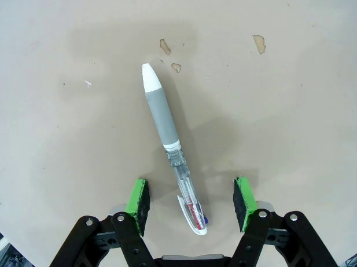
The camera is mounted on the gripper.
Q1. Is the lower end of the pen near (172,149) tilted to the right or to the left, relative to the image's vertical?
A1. Right.

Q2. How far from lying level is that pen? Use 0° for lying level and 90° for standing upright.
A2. 1 deg.

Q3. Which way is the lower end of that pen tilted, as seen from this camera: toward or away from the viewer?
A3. Away.

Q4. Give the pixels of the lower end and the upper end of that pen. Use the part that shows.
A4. (201,235) and (145,63)

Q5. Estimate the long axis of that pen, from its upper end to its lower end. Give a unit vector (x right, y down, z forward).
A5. x=0.26, y=0.88, z=0.39

